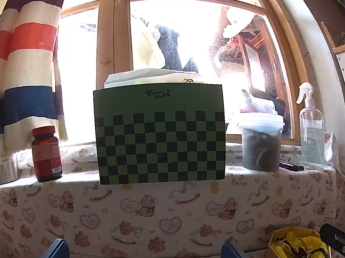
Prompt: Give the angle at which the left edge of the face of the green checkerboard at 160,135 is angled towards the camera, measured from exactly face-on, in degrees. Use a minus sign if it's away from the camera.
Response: 2

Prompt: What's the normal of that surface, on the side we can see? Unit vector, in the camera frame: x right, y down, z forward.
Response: (0.10, -0.03, -1.00)

